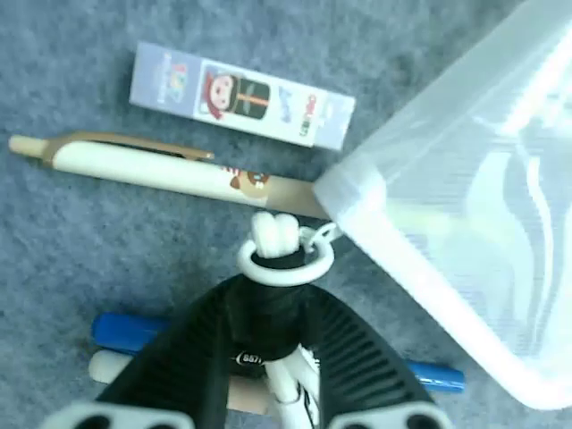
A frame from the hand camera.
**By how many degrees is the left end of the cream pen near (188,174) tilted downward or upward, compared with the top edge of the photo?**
12° up.

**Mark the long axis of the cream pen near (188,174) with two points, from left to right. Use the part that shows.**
(10,135) and (332,205)

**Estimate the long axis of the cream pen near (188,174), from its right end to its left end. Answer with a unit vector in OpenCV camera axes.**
(-0.98, -0.21, -0.08)

